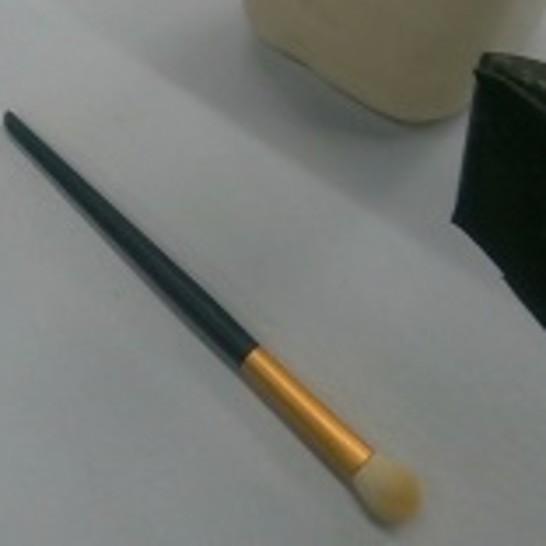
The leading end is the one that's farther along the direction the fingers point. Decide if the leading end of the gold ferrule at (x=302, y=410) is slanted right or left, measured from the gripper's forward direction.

left

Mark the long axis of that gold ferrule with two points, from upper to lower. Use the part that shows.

(x=248, y=356) and (x=359, y=468)

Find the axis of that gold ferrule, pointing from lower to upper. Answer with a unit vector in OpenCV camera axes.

x=-0.72, y=-0.65, z=0.25

